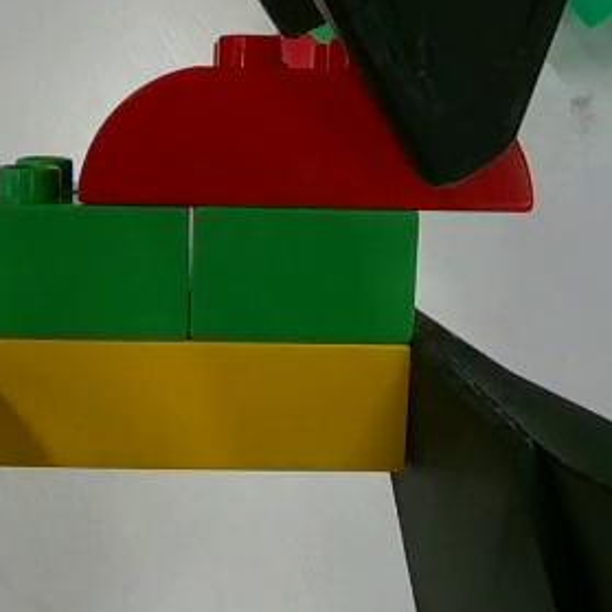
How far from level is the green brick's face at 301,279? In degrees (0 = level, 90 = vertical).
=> 29°
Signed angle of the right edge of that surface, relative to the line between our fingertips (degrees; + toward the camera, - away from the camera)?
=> 0
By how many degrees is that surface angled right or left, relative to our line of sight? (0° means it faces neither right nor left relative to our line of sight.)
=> right by 7°
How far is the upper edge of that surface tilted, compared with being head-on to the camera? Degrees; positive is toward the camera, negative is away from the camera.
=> 12
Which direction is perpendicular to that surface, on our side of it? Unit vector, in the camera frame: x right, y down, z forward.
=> [0.12, 0.24, -0.96]
